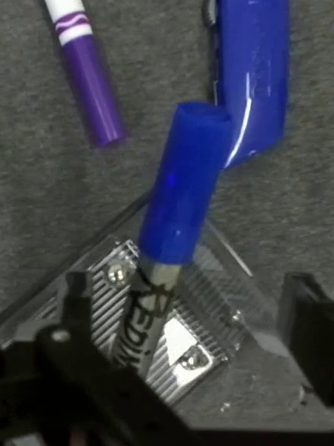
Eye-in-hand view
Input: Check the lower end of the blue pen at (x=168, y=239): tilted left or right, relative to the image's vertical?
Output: Left
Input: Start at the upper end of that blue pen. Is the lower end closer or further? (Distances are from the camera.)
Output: Further
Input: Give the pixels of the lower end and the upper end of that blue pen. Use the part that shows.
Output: (x=128, y=371) and (x=209, y=104)
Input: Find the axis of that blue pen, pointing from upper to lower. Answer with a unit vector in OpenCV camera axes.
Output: x=-0.24, y=0.81, z=0.54
